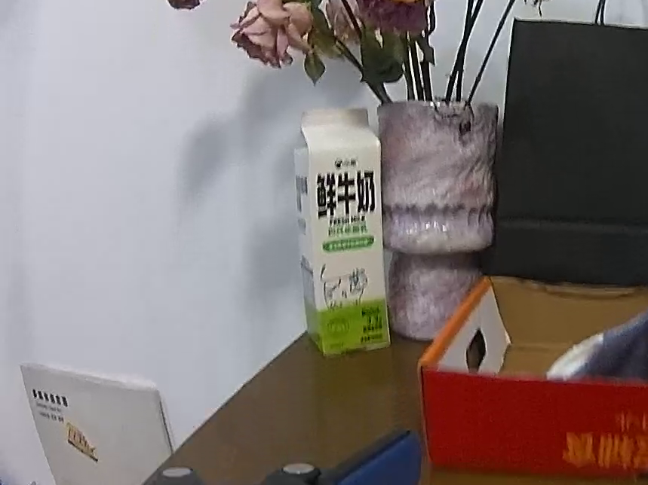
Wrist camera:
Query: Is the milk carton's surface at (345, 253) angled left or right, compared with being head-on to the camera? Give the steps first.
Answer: Normal (right, down, forward): x=0.23, y=0.14, z=-0.96
Result: right
